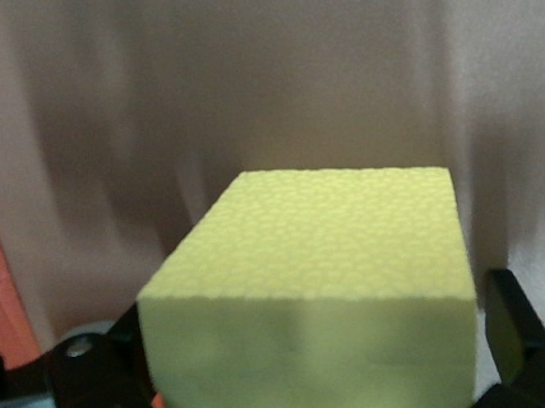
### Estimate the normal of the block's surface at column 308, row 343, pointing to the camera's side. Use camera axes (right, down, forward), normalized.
[-0.26, 0.40, -0.88]

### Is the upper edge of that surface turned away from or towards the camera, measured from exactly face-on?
towards

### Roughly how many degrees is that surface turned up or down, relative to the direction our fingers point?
8 deg down

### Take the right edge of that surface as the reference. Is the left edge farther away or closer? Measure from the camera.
farther away

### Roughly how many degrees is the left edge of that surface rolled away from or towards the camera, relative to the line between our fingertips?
4 deg away

